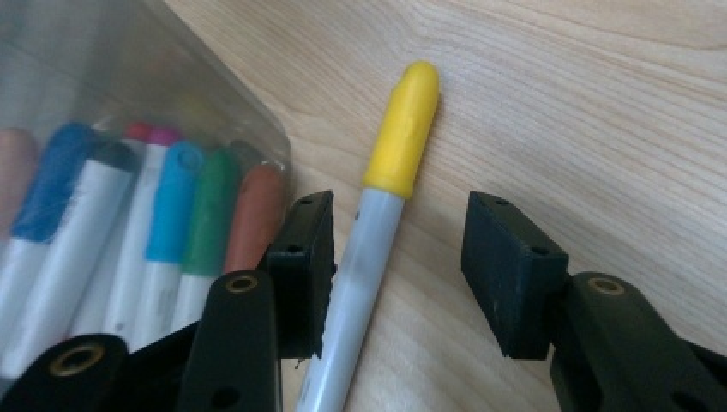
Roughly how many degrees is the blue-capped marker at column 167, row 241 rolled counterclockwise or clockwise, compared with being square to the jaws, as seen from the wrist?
7° CW
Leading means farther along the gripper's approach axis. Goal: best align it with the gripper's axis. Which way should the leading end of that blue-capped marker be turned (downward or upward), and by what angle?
turn it 65° down
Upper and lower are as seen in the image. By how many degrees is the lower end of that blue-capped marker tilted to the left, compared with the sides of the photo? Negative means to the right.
10
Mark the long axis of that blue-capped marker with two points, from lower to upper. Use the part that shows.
column 149, row 349 and column 185, row 142
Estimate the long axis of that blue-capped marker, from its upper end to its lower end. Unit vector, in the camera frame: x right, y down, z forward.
[-0.11, 0.99, -0.12]
